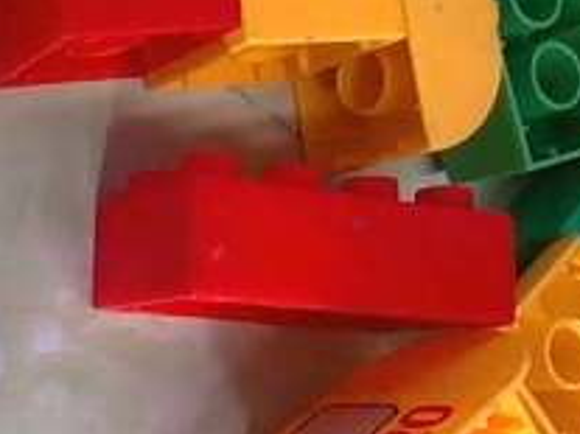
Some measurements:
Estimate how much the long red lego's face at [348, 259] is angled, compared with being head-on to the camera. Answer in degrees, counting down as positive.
-6

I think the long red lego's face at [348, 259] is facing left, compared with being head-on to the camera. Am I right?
No.

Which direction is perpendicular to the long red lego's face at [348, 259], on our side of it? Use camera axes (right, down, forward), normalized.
(0.60, -0.11, -0.79)

